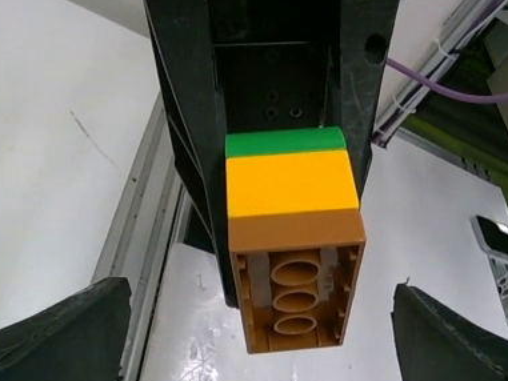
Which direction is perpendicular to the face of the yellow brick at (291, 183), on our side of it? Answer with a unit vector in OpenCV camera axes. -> x=-0.08, y=-0.64, z=-0.76
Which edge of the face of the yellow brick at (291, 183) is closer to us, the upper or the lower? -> lower
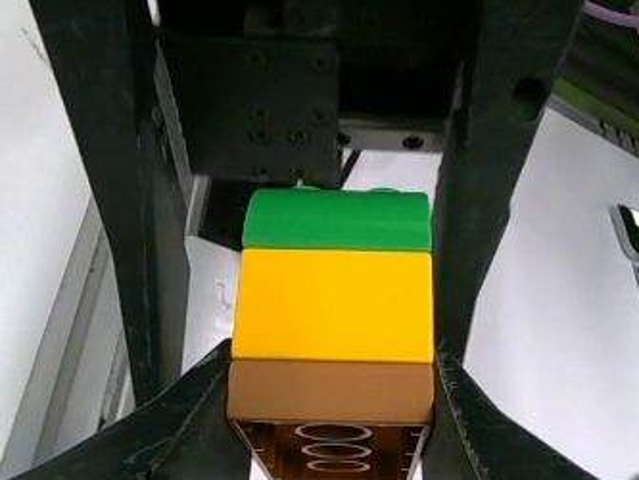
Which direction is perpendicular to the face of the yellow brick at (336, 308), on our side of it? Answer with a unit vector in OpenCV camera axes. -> x=-0.05, y=-0.49, z=-0.87
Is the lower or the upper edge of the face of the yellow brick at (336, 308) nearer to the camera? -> lower
